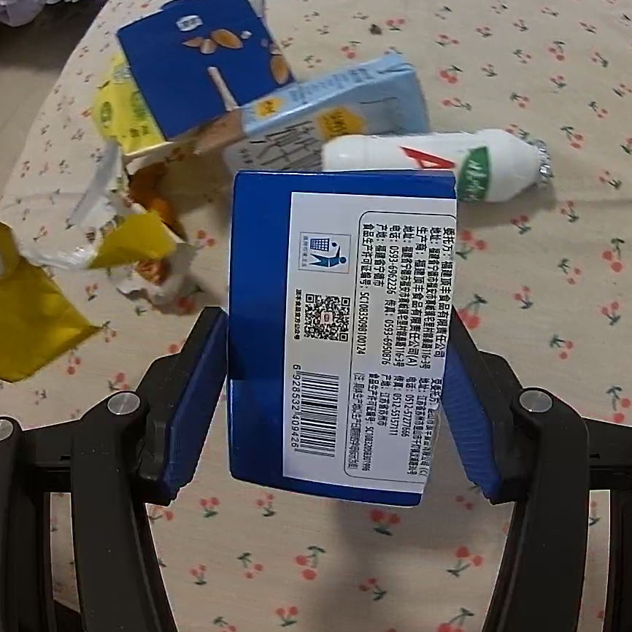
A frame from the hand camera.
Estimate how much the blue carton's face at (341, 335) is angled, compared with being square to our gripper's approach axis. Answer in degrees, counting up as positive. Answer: 17
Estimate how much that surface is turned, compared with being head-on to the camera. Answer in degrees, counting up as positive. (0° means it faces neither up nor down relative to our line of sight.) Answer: -14
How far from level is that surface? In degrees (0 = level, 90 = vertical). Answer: 27°
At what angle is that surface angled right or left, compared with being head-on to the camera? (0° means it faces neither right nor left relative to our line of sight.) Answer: left by 15°
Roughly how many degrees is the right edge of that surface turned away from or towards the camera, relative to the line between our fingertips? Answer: towards the camera by 16°
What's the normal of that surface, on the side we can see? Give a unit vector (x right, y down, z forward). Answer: [-0.30, 0.20, -0.93]
